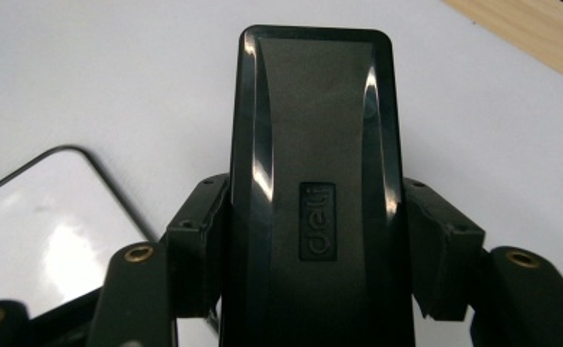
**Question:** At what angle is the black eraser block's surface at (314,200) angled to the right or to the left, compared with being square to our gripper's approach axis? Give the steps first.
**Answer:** Normal (right, down, forward): x=0.02, y=-0.24, z=-0.97
Fingers: x=-0.02, y=-0.31, z=0.95
Result: 0 degrees

